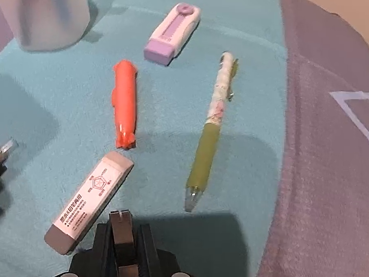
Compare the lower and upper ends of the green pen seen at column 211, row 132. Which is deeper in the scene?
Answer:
Upper.
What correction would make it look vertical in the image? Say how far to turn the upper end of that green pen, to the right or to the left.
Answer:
Turn it 15° left.
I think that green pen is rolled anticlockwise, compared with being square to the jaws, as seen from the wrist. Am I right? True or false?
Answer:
False.
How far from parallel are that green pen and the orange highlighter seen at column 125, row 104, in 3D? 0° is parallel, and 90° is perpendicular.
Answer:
21°.
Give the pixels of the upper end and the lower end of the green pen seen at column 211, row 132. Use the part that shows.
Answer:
column 229, row 52 and column 187, row 212
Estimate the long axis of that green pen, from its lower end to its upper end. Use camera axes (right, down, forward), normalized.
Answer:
[0.28, -0.82, 0.49]
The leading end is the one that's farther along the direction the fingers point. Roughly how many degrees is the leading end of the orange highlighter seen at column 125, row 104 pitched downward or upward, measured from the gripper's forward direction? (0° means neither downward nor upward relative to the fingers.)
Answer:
54° up.
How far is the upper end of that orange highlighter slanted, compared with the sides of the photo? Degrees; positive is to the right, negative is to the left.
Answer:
1
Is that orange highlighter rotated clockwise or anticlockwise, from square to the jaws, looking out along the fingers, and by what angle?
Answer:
1° clockwise.
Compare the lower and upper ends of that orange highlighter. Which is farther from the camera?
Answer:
Upper.
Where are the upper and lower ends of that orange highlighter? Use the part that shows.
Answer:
column 125, row 60 and column 124, row 148
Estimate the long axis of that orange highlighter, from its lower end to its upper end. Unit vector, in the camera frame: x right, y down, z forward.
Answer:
[-0.08, -0.89, 0.45]
